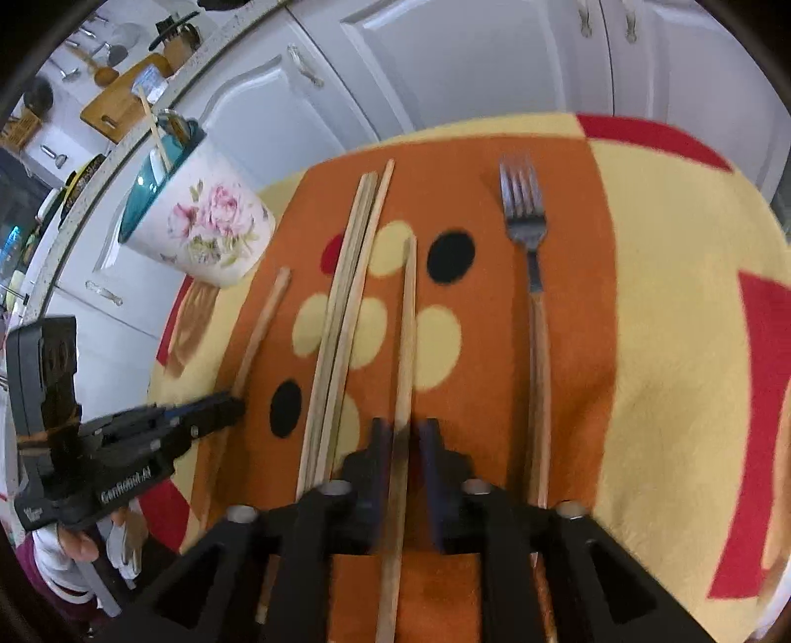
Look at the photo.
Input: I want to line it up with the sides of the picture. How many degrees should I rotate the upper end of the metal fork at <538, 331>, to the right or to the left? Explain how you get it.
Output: Ends: upper <513, 159>; lower <532, 506>
Result: Turn it 3° right
